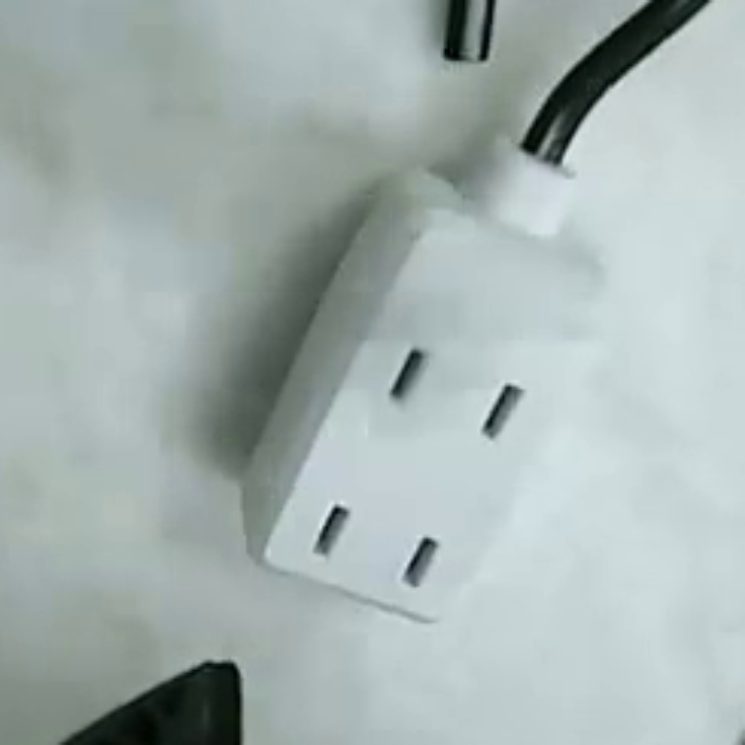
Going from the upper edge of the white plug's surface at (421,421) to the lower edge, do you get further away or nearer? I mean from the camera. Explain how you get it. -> Normal (right, down, forward): x=0.09, y=0.34, z=-0.94
Result: further away
